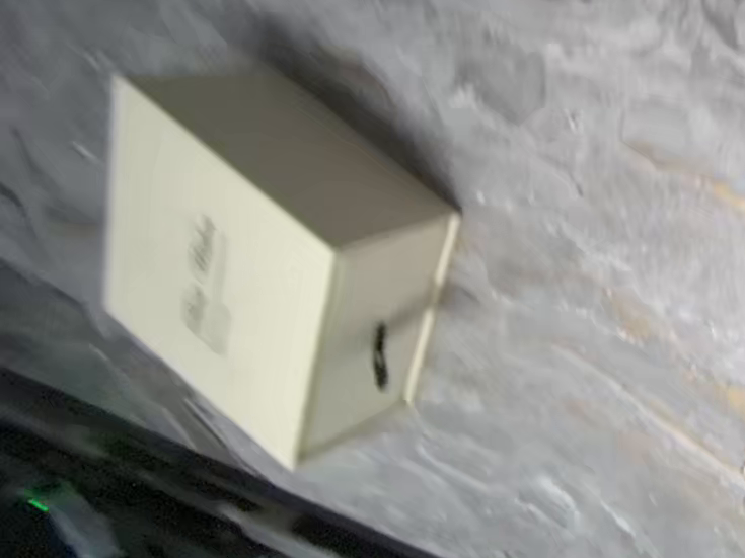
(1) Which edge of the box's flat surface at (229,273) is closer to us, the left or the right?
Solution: Right.
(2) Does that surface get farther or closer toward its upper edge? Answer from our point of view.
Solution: Closer.
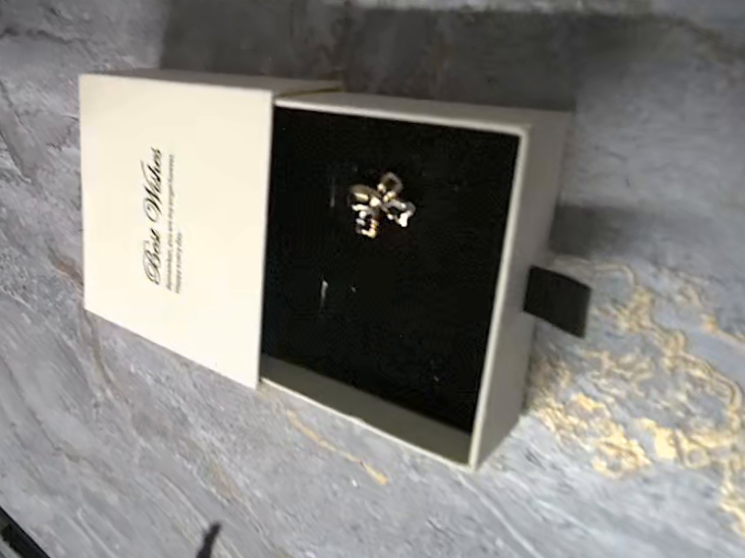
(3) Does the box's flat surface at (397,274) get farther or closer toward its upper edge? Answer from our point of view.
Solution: Closer.
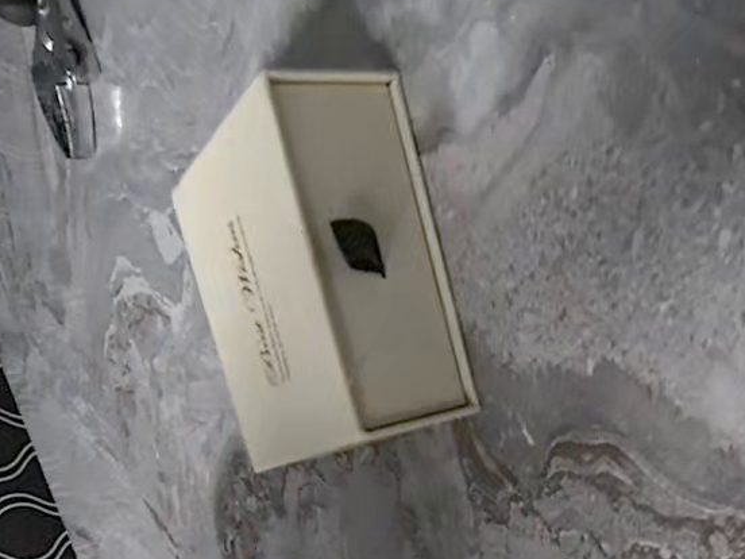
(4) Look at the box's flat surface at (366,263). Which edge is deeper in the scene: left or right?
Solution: Right.
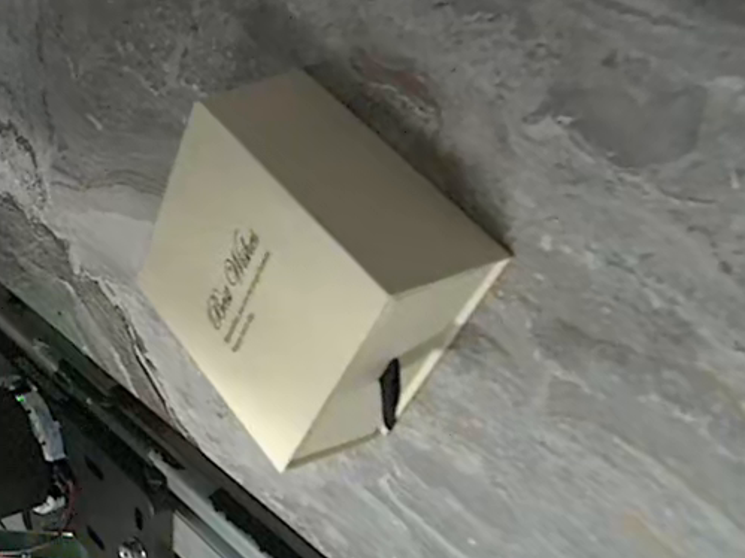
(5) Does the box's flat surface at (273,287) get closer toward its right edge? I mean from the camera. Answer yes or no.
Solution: Yes.
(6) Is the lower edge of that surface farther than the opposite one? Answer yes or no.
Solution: Yes.
